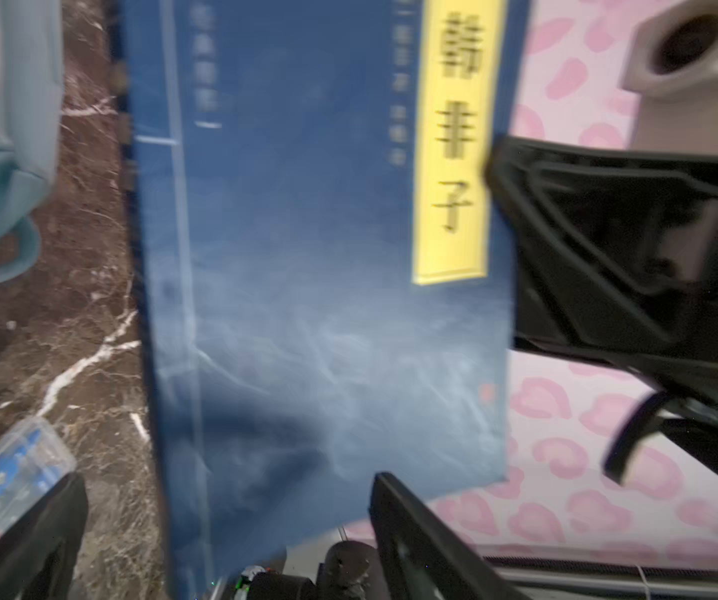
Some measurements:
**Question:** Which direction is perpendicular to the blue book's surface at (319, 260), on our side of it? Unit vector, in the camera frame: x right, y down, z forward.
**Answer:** x=0.64, y=0.13, z=-0.75

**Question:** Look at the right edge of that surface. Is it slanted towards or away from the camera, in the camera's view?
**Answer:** Away from the camera.

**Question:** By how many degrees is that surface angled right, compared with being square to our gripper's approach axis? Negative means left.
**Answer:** 19

